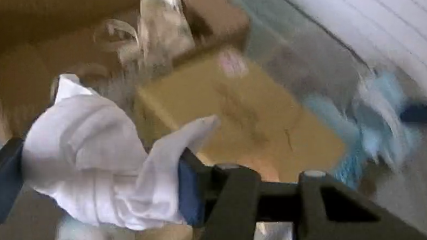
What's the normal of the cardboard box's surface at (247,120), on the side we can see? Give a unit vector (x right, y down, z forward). [0.21, -0.63, -0.75]
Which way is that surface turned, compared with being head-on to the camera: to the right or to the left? to the right
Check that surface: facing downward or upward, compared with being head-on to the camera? upward
